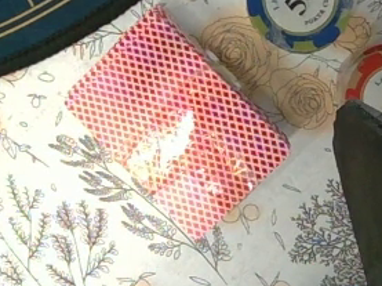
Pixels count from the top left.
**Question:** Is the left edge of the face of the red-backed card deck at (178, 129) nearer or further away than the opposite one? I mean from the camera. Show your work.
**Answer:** Normal (right, down, forward): x=-0.12, y=0.20, z=-0.97
Result: Further away.

